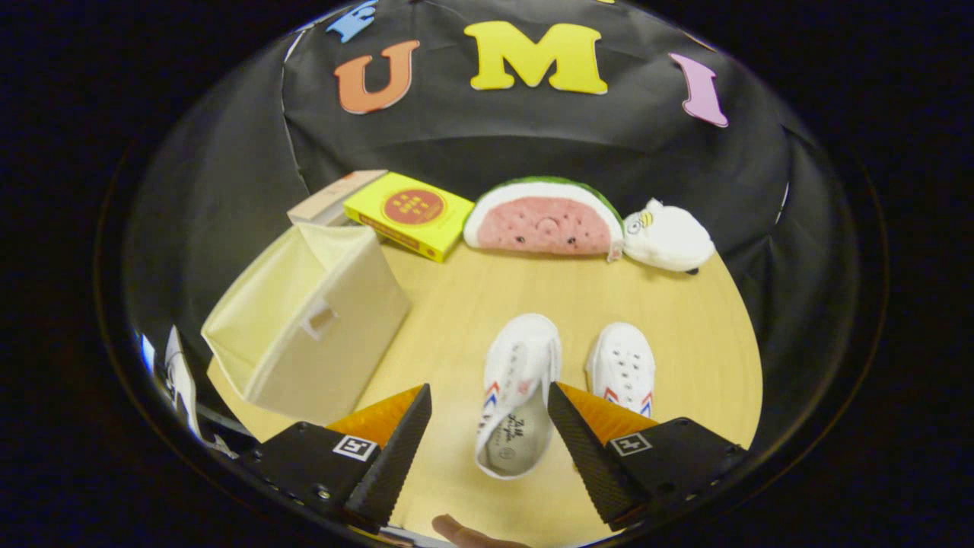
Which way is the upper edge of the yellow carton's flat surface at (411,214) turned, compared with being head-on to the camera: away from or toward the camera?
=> Away from the camera
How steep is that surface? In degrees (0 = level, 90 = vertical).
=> 20 deg
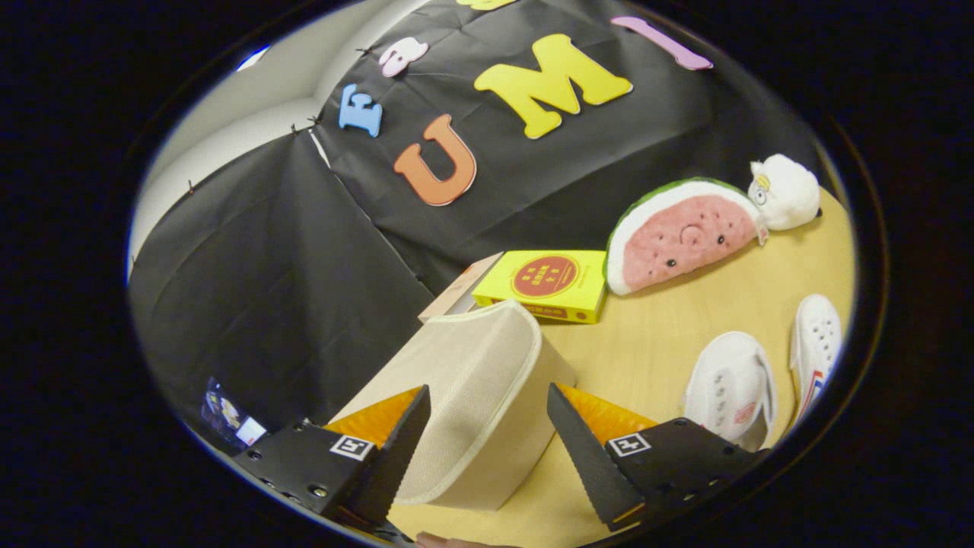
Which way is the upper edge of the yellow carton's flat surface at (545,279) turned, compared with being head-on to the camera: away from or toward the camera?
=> Away from the camera
